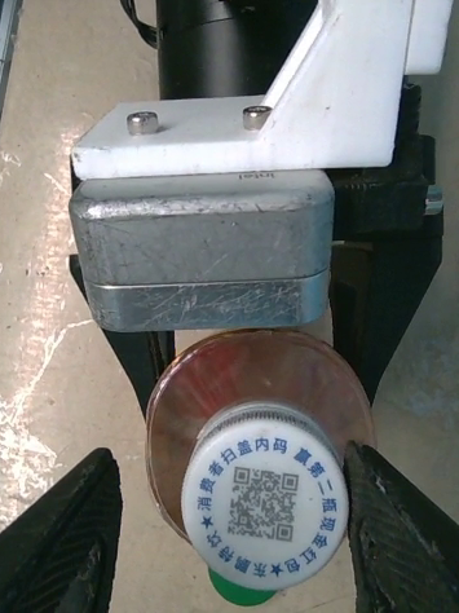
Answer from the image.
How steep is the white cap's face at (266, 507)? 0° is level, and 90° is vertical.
4 degrees
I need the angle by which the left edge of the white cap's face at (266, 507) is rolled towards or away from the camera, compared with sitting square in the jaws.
Away by 4 degrees
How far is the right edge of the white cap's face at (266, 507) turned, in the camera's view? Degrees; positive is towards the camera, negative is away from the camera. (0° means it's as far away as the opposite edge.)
0
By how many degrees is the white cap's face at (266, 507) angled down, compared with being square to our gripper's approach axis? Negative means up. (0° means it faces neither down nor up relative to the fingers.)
-32
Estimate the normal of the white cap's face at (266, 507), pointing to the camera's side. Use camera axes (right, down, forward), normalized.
x=-0.08, y=-0.05, z=-1.00
